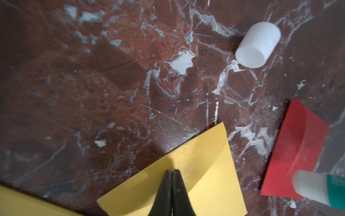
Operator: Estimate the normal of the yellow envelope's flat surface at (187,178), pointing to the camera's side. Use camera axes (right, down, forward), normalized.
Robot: x=0.34, y=0.11, z=-0.93
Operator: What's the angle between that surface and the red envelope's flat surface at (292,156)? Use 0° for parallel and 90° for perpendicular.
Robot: 3°
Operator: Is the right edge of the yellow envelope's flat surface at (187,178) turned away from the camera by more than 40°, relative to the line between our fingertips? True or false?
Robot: false
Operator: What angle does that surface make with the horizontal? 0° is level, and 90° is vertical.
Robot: 1°
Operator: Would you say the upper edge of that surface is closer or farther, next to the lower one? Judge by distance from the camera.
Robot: closer
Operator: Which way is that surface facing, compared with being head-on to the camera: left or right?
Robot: right
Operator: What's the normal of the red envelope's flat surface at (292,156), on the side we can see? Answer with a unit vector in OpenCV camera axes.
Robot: x=0.37, y=0.14, z=-0.92
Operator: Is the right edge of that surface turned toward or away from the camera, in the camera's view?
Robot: away from the camera
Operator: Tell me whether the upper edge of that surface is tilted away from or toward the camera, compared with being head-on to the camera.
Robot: toward the camera
